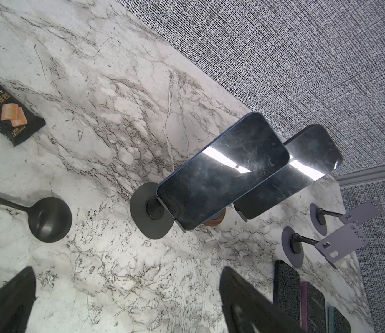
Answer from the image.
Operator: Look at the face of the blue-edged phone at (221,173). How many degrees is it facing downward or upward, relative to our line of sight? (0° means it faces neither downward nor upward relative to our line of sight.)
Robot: 11 deg down
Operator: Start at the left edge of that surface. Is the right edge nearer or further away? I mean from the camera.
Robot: further away
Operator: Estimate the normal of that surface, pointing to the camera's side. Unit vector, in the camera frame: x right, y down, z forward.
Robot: (0.18, 0.16, -0.97)
